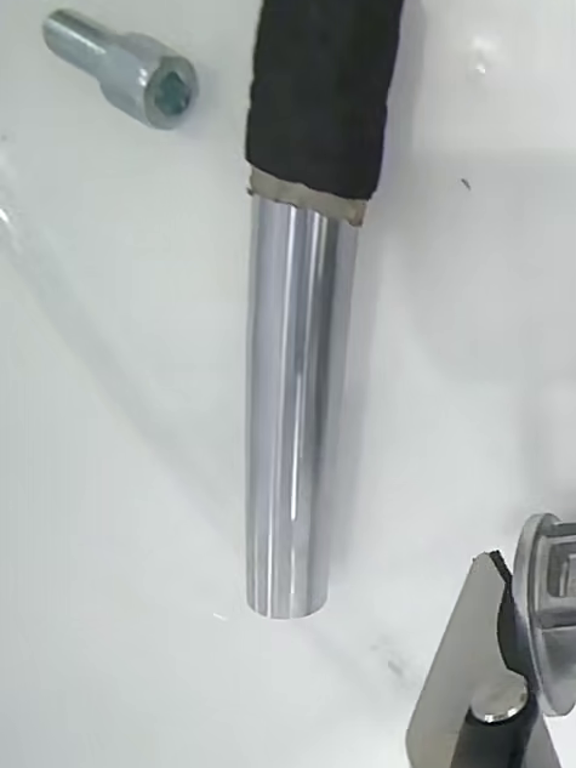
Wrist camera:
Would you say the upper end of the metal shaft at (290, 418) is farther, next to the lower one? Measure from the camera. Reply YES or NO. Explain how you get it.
Ends: upper (303, 208); lower (284, 618)
Axis, lower to upper (right, down, forward): x=0.08, y=-0.91, z=-0.41
Result: NO
